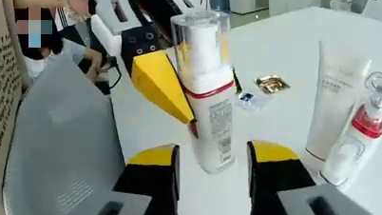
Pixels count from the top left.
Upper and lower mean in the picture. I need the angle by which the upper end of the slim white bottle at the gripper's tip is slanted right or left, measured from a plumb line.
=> 3 degrees right
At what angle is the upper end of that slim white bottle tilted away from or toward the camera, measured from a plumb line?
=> 7 degrees away from the camera
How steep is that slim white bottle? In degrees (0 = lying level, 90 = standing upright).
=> 83 degrees
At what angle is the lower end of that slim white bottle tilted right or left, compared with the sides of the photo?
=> 6 degrees right
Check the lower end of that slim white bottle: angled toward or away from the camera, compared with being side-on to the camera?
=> Away from the camera
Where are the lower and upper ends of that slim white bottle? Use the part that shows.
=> column 217, row 172 and column 201, row 10
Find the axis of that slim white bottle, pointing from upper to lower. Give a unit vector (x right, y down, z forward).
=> (0.13, 0.84, 0.53)
